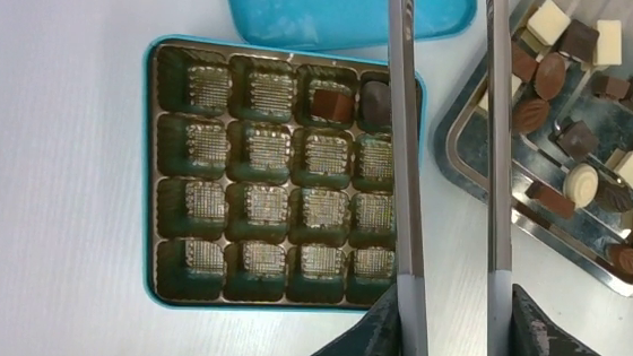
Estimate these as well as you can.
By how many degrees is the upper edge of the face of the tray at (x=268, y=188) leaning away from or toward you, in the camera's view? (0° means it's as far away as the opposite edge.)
toward by 4°
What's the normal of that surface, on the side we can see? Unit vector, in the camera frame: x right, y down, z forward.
(-0.05, 0.05, -1.00)
